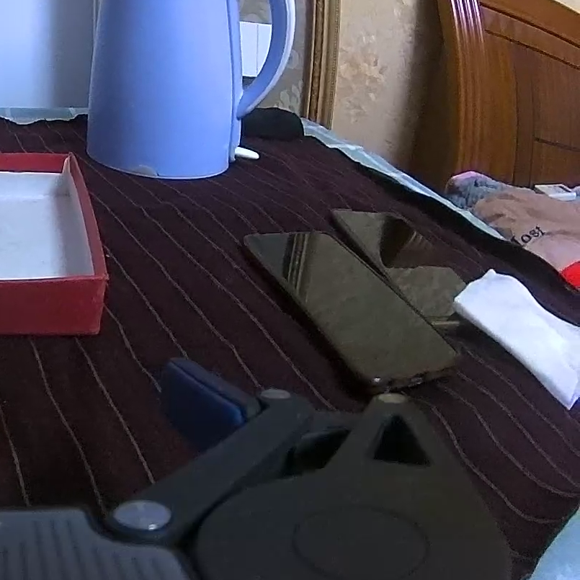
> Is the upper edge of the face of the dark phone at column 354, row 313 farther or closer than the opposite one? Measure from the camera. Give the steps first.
Normal (right, down, forward): x=0.20, y=-0.87, z=-0.45
Result: farther
